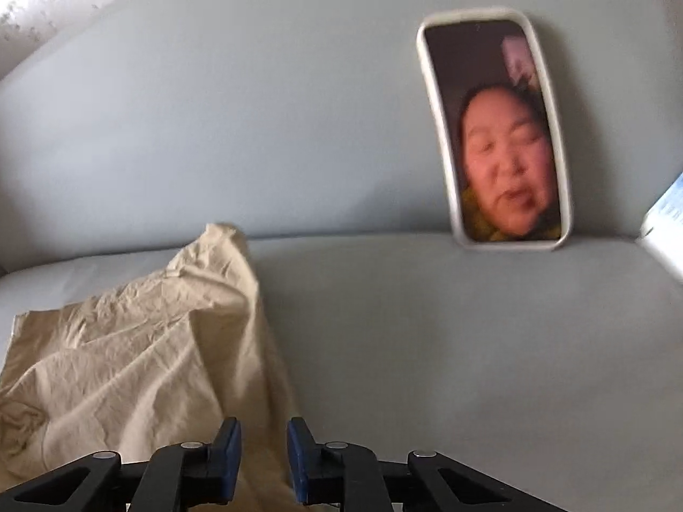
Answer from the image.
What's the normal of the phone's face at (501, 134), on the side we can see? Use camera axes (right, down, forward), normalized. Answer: [-0.31, 0.22, -0.92]
